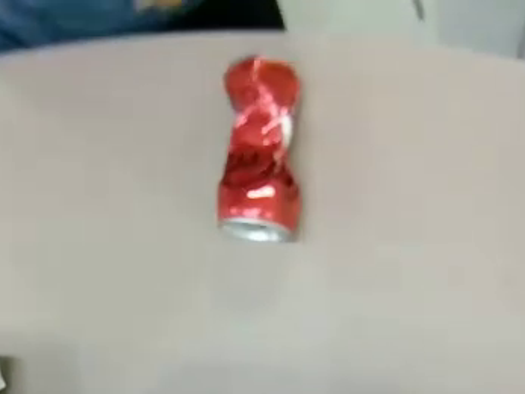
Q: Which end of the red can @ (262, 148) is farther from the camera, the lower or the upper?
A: upper
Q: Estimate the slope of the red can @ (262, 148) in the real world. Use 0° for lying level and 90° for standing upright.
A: 2°
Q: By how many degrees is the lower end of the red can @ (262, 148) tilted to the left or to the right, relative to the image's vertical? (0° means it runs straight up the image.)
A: left by 2°
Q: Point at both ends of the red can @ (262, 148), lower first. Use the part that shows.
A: (258, 240) and (264, 56)
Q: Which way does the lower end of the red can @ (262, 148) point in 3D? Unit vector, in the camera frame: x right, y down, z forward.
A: x=-0.05, y=0.94, z=-0.34
